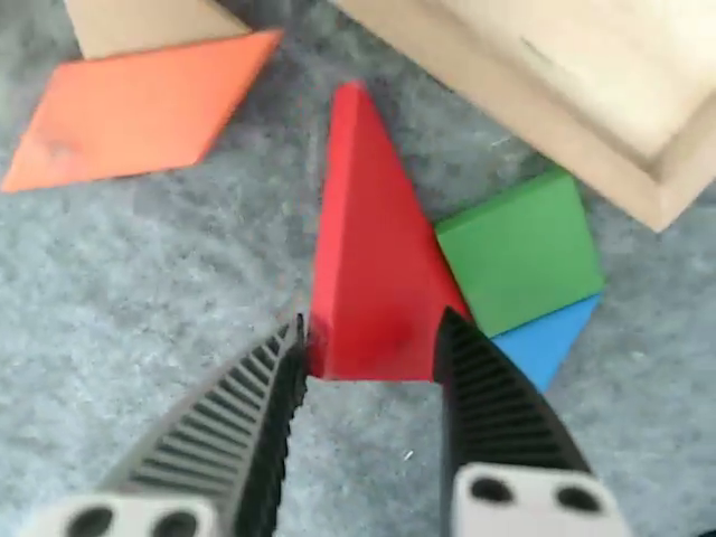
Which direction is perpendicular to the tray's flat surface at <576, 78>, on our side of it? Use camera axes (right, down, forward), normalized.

[0.04, 0.43, -0.90]

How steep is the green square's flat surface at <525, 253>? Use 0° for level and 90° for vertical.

2 degrees.

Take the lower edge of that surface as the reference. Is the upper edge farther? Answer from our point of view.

No.

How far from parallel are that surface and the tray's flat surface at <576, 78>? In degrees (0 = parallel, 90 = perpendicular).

3 degrees.

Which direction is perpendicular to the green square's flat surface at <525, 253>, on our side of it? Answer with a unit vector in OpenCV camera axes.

[-0.01, 0.43, -0.90]

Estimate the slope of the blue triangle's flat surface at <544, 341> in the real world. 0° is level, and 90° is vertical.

4 degrees.

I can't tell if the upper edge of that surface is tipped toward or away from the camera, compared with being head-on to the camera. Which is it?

Toward.

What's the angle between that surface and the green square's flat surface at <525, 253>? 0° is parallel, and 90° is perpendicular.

3 degrees.

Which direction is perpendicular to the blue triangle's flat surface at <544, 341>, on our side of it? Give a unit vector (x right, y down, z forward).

[-0.03, 0.39, -0.92]

